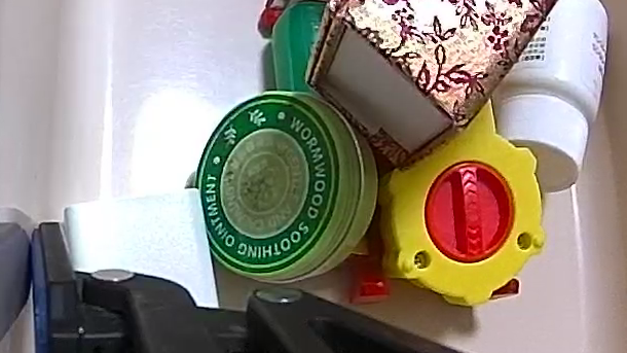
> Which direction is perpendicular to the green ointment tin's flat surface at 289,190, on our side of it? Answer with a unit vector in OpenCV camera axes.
x=0.15, y=0.06, z=-0.99
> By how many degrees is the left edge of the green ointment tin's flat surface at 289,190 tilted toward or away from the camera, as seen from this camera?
toward by 7 degrees
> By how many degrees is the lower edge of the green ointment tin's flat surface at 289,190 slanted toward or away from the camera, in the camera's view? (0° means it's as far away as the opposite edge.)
away by 5 degrees
